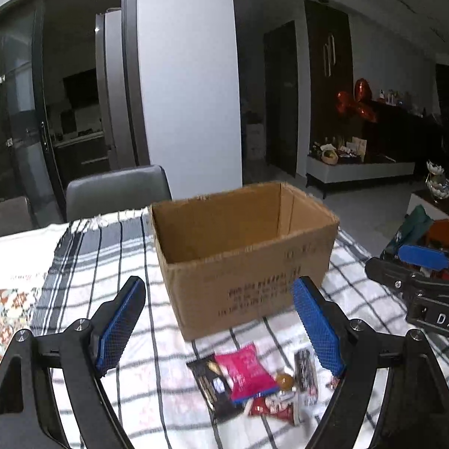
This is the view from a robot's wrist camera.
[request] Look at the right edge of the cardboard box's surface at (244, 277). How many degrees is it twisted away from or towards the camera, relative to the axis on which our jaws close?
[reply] 19° away
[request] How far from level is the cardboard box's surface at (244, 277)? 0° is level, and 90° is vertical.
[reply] 88°
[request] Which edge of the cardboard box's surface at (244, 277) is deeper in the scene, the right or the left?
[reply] right
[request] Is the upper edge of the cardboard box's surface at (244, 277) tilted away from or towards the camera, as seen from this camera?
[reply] towards
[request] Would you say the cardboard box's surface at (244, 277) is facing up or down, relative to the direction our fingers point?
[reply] down
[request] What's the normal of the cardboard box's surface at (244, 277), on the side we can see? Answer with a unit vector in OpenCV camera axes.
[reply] (0.35, 0.50, -0.79)
